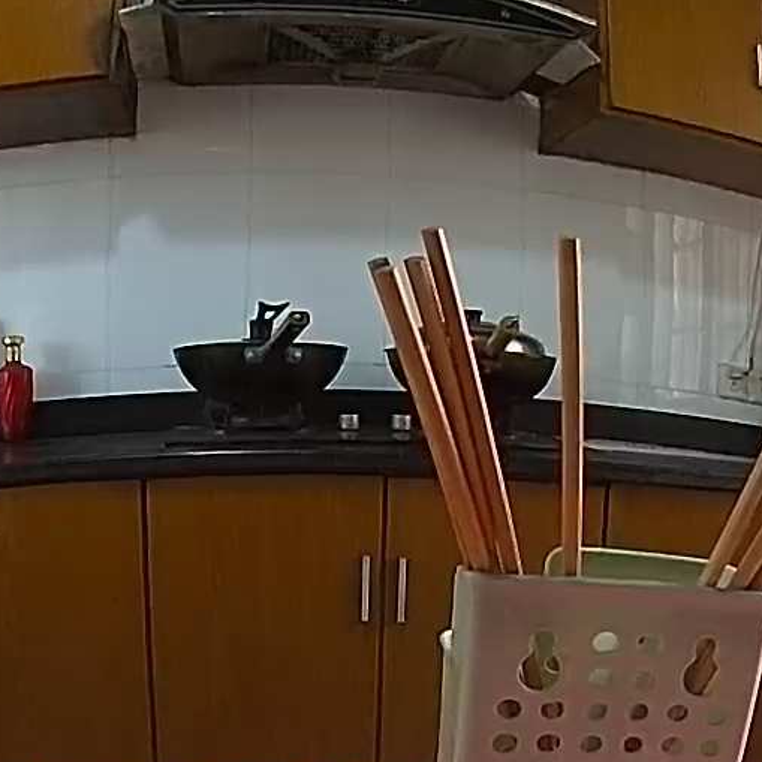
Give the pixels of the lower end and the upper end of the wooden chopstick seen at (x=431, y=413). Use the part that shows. (x=479, y=572) and (x=379, y=256)
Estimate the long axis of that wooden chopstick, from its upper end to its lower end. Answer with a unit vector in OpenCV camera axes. x=0.30, y=0.90, z=0.32
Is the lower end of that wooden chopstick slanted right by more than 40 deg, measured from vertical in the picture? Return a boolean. False
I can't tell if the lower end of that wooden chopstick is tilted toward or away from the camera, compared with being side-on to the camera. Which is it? Away
